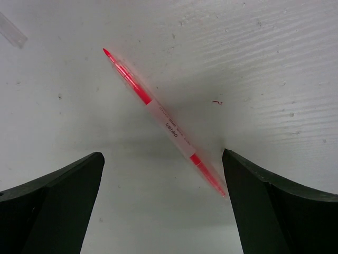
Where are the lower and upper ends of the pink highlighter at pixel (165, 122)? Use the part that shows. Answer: (224, 195) and (105, 47)
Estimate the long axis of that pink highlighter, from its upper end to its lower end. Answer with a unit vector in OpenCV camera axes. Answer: (0.61, 0.76, 0.21)
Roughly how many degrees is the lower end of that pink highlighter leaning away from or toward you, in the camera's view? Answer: Away from me by 13°.
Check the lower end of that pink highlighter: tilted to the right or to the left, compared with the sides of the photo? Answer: To the right.
